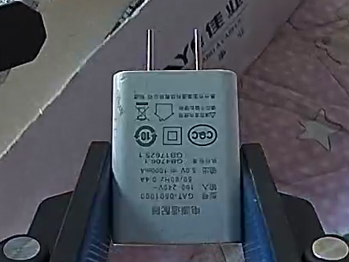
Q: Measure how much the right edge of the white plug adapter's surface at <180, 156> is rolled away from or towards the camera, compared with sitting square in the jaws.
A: 1 degree towards the camera
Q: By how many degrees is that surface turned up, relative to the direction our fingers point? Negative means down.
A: 38
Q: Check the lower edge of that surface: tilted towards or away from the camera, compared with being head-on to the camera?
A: towards the camera
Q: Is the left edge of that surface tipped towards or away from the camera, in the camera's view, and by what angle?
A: 0 degrees
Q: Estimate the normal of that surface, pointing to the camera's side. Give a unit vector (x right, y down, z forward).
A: (-0.02, -0.20, -0.98)
